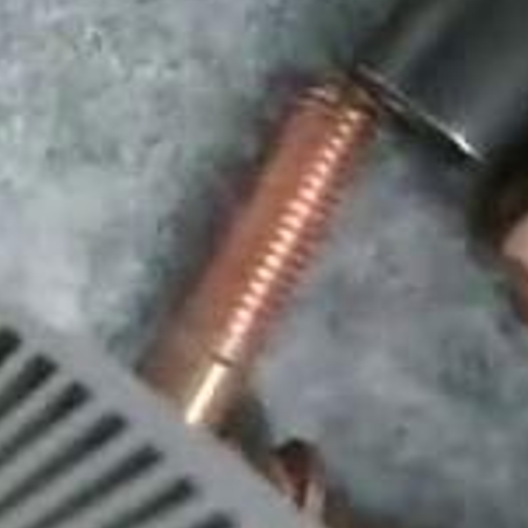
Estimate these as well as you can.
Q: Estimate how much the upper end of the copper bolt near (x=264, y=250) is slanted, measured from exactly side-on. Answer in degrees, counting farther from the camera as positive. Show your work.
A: Ends: upper (x=352, y=89); lower (x=176, y=412)
Axis, lower to upper (right, down, forward): x=0.48, y=-0.88, z=0.04
Result: 3
